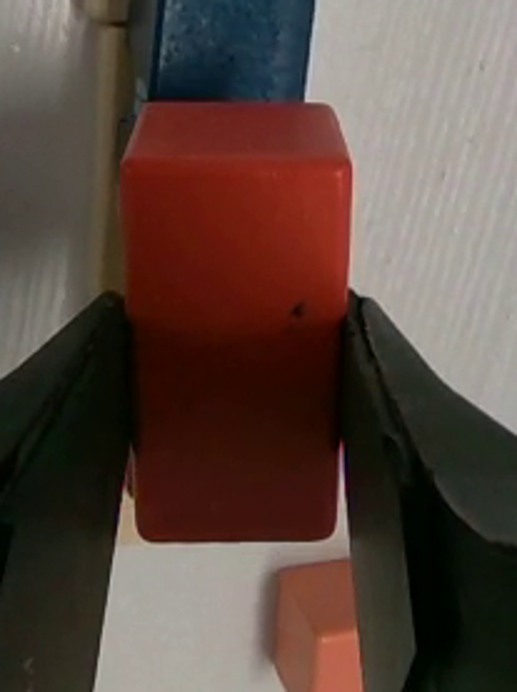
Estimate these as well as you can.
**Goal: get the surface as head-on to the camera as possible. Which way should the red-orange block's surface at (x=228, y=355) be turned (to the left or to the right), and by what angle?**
turn it 1° left

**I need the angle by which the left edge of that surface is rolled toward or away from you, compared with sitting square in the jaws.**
3° toward

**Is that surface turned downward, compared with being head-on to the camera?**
yes

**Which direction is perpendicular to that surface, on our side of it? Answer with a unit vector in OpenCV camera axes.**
(0.04, 0.48, -0.87)

